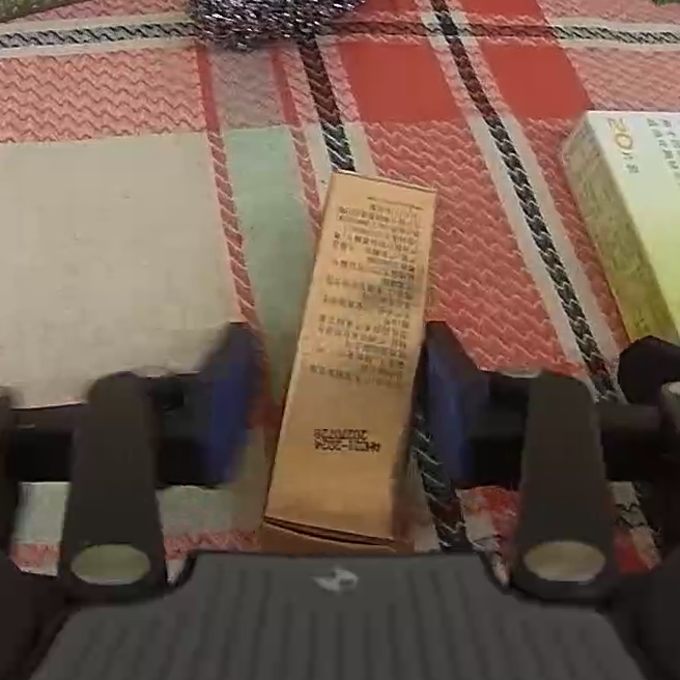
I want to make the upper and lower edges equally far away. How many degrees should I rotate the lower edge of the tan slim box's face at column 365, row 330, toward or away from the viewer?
turn it away from the viewer by 24 degrees
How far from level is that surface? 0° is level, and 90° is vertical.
3 degrees
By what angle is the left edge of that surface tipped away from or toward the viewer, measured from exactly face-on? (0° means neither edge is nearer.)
toward by 10 degrees
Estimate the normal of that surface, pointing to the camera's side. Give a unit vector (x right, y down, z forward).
[0.13, -0.39, -0.91]
